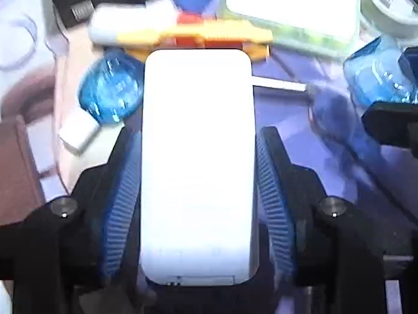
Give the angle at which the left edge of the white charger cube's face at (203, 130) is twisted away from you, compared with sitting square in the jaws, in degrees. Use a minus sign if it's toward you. 2
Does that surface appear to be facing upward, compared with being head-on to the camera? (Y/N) Y
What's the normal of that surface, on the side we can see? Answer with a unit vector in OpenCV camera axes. (0.01, -0.26, -0.96)
